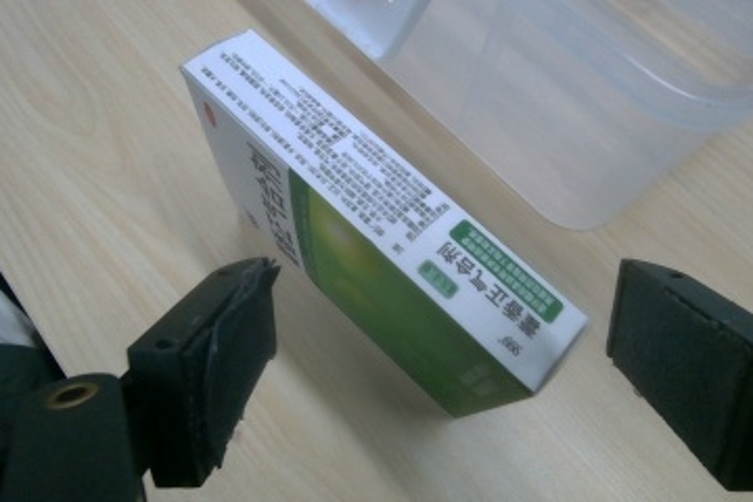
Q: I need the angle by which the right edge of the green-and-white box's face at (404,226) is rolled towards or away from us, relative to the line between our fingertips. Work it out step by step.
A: Normal (right, down, forward): [0.03, -0.37, -0.93]
Line between the fingertips: [1.00, 0.01, -0.04]
Result: 4° away from us
